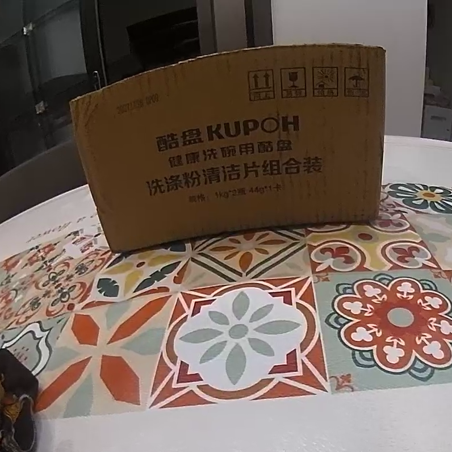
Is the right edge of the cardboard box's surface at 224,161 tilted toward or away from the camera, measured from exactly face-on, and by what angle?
Toward by 7°.
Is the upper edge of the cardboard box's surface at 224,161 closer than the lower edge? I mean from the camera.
Yes.
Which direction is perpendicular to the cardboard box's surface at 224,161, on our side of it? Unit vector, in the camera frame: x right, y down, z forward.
x=-0.11, y=0.43, z=-0.89
